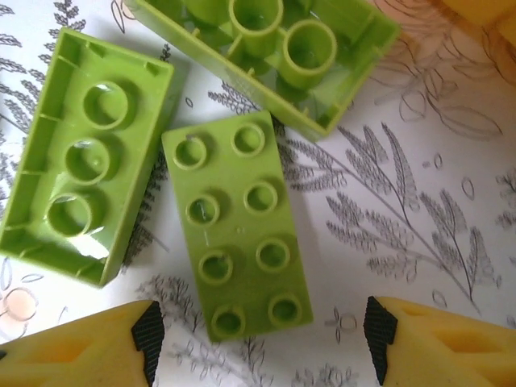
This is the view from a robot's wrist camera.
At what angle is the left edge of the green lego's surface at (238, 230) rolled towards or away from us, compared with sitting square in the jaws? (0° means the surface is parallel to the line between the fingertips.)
2° towards us
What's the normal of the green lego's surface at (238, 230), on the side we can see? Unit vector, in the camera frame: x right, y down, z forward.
x=0.04, y=0.04, z=-1.00
